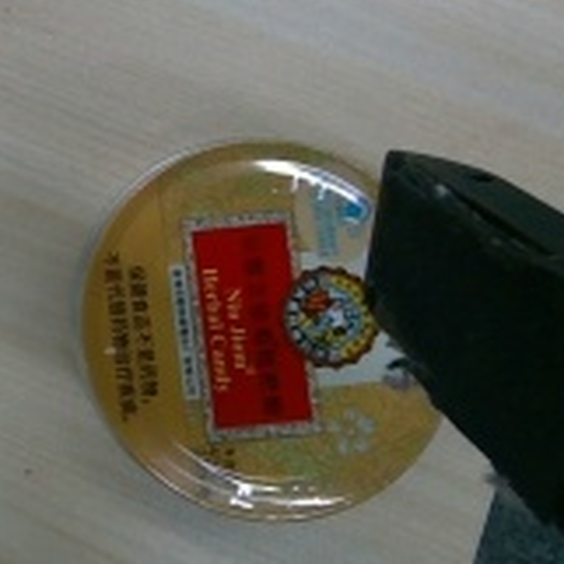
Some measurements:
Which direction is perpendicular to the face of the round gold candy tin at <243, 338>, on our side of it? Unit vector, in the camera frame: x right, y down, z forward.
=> [0.31, 0.03, -0.95]
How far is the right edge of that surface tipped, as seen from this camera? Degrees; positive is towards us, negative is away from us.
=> -16
